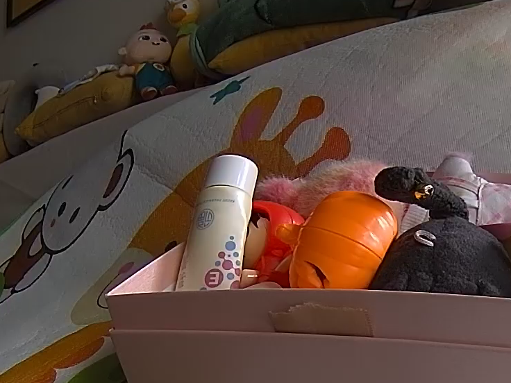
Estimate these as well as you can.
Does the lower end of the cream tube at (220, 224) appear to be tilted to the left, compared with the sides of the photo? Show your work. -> Ends: lower (207, 294); upper (235, 154)
Result: yep
